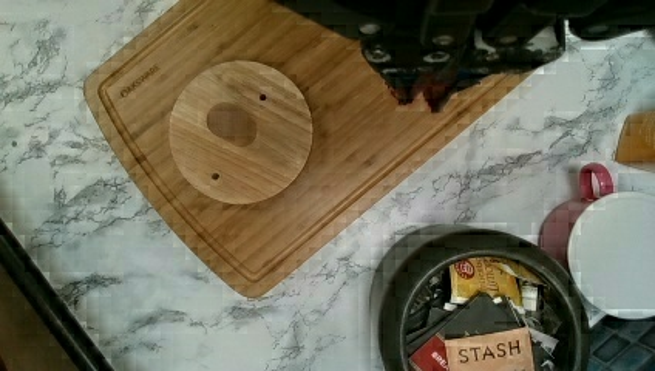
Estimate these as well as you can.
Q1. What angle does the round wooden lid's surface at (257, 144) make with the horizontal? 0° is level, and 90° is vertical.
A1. 2 deg

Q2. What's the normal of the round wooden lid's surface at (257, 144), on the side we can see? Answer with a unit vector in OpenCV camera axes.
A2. [-0.05, -0.03, -1.00]

